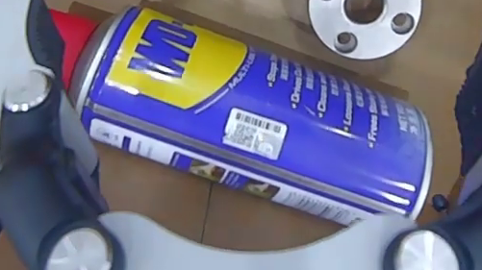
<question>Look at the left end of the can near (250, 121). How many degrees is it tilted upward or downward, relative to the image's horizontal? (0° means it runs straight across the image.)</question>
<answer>20° up</answer>
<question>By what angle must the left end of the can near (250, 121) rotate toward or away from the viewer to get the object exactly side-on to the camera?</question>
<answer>turn it 9° away from the viewer</answer>
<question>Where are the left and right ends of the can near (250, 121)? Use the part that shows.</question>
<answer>(79, 57) and (429, 184)</answer>
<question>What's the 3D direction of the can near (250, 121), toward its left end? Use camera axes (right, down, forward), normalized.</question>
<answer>(-0.94, -0.33, -0.12)</answer>
